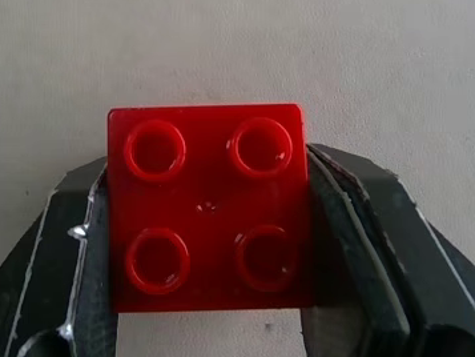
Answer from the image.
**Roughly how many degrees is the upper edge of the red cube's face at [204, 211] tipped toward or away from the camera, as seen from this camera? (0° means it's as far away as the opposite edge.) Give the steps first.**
Normal (right, down, forward): [0.08, -0.05, -1.00]
Result: 0 degrees

